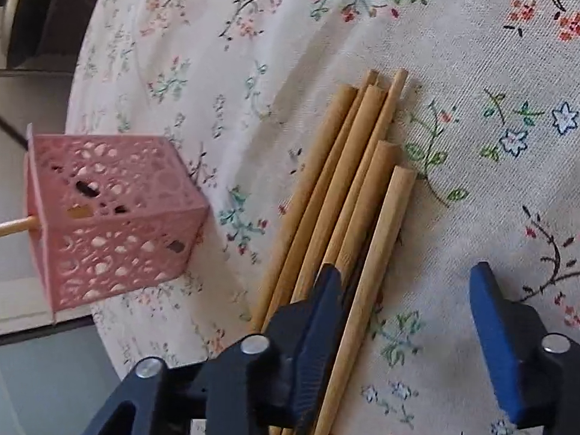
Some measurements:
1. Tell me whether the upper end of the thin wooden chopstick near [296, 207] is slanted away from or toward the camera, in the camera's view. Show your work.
Ends: upper [348, 84]; lower [253, 332]
Axis, lower to upper (right, down, forward): [0.33, -0.84, -0.43]
Result: toward
